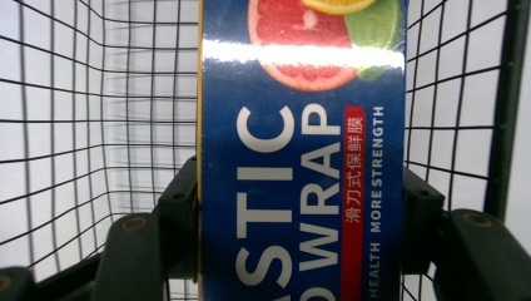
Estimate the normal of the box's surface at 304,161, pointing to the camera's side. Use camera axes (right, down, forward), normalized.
(0.00, 0.03, -1.00)
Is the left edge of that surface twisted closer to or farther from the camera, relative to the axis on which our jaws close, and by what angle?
1 deg farther
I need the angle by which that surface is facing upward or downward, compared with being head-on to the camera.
4 deg down
